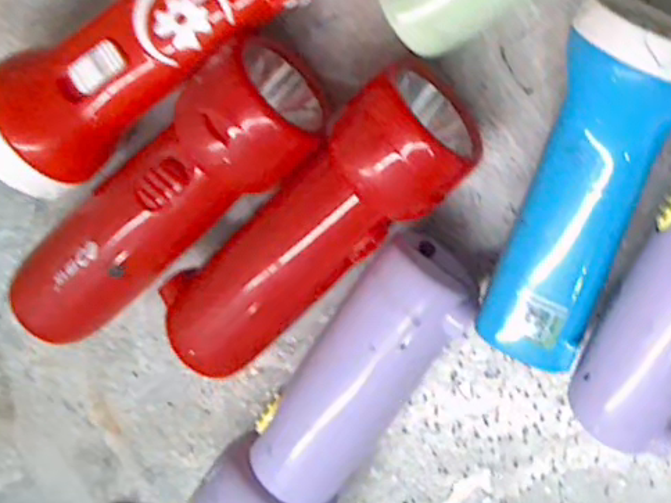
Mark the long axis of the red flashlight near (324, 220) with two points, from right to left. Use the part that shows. (450, 96) and (182, 361)
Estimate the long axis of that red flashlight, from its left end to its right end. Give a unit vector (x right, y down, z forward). x=0.65, y=-0.60, z=-0.46
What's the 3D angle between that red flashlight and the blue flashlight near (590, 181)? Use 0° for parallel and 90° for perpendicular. 26 degrees
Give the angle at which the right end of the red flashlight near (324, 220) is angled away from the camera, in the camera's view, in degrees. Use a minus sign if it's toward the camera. -28
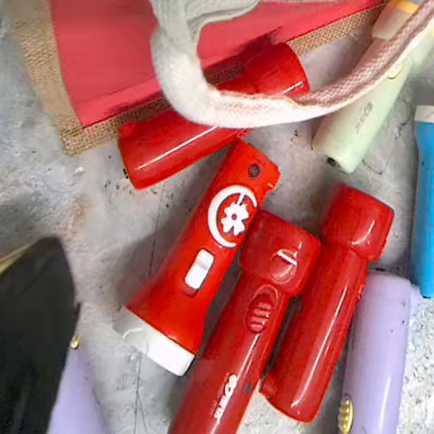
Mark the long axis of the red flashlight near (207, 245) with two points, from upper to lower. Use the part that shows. (258, 151) and (147, 356)
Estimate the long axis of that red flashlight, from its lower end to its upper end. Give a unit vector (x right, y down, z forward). x=0.51, y=-0.85, z=0.16
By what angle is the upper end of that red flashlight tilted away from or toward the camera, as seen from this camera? Away by 7 degrees
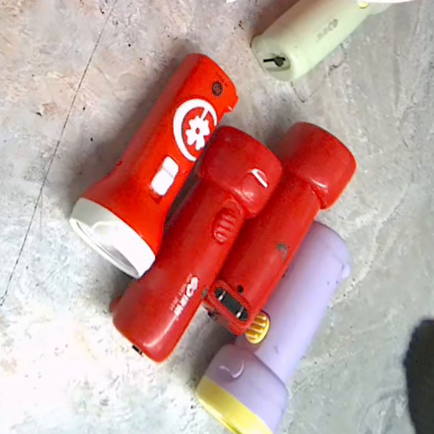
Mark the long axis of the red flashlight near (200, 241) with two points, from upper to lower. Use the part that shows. (255, 139) and (139, 352)
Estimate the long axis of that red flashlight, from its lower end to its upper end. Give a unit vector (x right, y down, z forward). x=0.52, y=-0.84, z=0.14
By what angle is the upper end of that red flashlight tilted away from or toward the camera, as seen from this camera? Away by 6 degrees
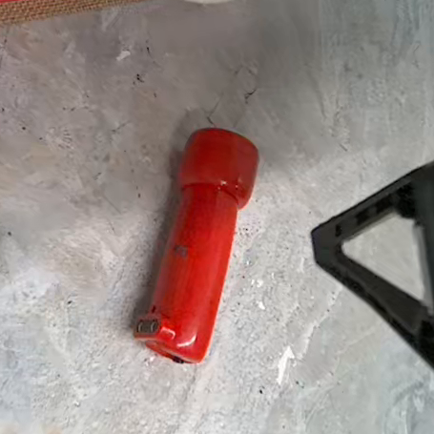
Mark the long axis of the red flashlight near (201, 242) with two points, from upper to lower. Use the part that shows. (227, 131) and (173, 359)
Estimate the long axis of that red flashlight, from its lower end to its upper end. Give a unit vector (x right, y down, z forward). x=0.23, y=-0.91, z=0.34
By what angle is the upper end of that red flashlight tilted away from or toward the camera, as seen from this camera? Away by 18 degrees
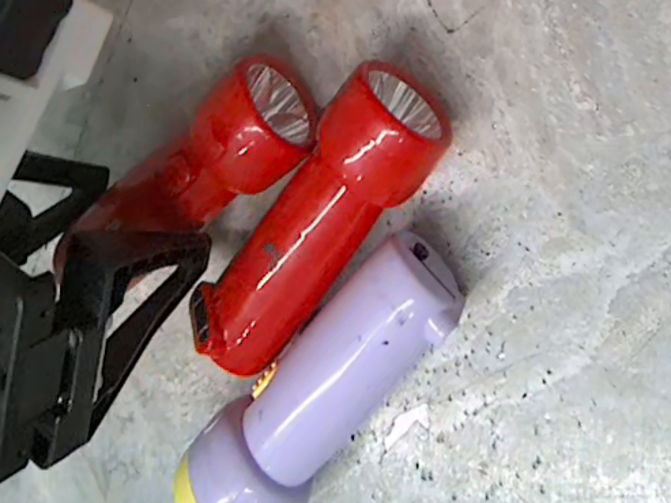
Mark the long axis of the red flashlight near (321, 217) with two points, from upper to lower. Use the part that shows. (418, 87) and (212, 363)
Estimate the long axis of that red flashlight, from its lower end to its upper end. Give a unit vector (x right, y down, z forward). x=0.57, y=-0.66, z=-0.48
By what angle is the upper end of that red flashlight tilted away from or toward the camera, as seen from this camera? Toward by 29 degrees
